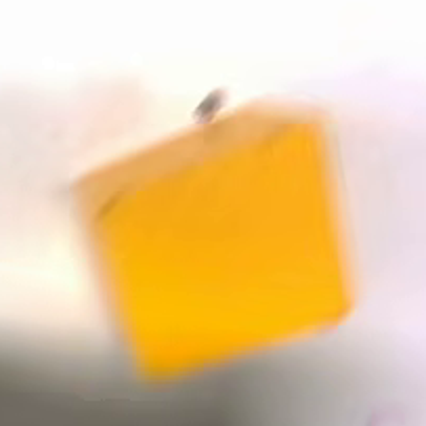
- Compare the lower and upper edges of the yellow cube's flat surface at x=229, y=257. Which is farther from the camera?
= lower
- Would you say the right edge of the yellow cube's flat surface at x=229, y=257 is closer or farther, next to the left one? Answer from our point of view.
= farther
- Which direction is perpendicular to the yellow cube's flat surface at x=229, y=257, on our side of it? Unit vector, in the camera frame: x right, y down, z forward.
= x=0.22, y=0.16, z=-0.96
